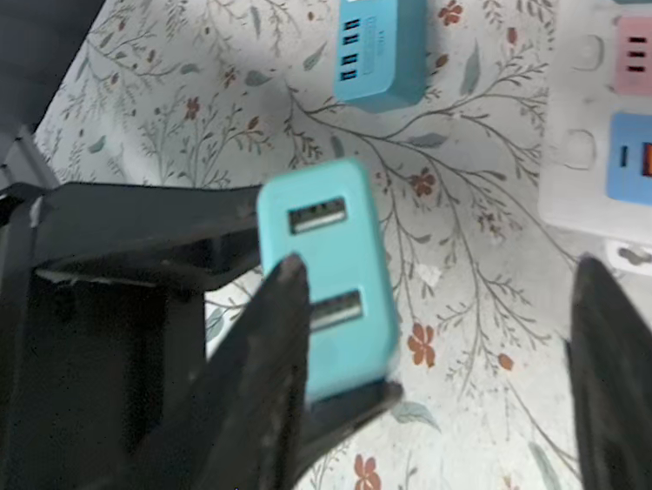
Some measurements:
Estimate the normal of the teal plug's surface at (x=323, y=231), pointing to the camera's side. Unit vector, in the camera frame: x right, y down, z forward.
[-0.07, -0.20, -0.98]
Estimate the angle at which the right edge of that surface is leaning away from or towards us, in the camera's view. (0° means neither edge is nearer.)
towards by 4 degrees
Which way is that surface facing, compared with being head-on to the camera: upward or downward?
up
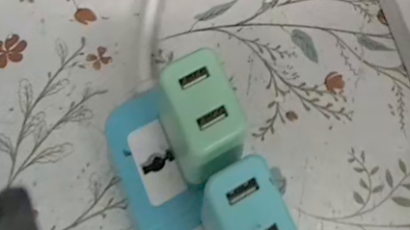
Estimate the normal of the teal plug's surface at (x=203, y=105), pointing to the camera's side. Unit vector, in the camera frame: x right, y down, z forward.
[0.01, -0.33, -0.94]
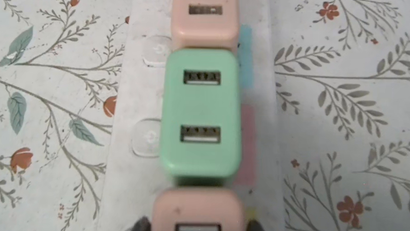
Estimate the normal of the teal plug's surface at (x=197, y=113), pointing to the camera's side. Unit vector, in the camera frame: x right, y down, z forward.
[0.00, -0.29, -0.96]
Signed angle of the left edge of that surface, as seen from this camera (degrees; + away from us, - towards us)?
1
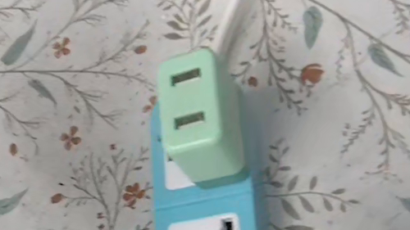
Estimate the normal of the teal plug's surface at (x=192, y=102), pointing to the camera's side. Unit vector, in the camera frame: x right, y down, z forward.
[-0.33, -0.41, -0.85]
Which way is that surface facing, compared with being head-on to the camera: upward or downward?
up
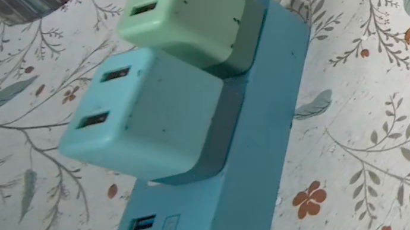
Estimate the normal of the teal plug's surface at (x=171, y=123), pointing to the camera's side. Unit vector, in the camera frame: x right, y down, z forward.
[0.65, -0.14, -0.74]
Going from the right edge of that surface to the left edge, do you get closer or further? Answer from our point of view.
closer
